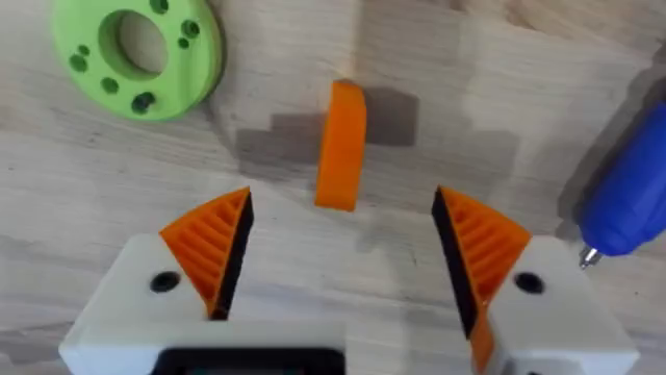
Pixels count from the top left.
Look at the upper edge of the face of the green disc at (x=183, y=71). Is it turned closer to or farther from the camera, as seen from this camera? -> Closer
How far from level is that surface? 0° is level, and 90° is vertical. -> 1°
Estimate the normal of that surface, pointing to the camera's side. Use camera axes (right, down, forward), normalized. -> (-0.01, 0.46, -0.89)
